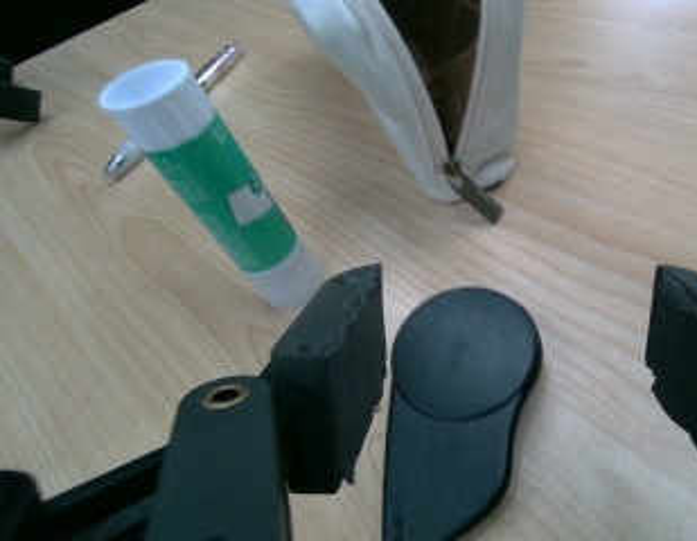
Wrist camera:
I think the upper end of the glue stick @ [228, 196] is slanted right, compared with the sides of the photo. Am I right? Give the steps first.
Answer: Ends: upper [131, 68]; lower [308, 301]
Result: No
